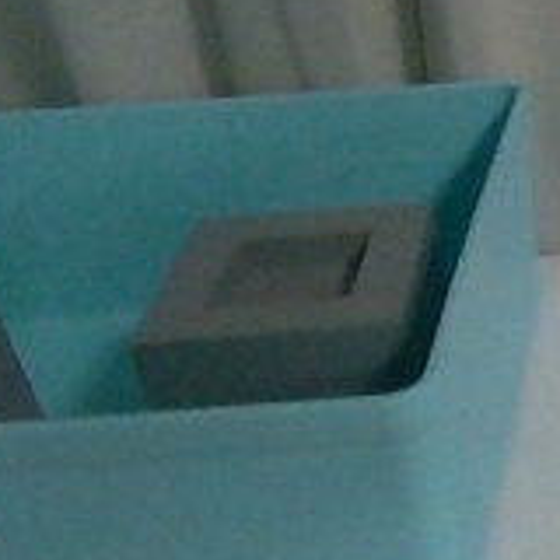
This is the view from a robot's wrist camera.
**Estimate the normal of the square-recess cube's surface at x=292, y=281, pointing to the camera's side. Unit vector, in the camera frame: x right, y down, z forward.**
[-0.20, -0.84, -0.50]

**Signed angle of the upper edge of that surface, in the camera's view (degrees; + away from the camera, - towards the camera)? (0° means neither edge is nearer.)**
59

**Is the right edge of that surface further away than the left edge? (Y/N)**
N

